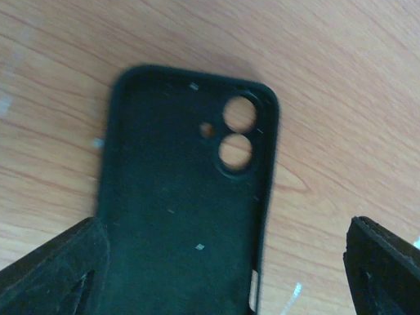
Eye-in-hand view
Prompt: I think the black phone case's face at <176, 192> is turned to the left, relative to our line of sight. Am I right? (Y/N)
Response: N

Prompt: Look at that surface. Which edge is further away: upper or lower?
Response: Lower

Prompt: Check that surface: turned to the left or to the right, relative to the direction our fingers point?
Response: Right

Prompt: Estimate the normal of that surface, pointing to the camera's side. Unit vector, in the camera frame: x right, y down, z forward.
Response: [0.33, 0.15, -0.93]

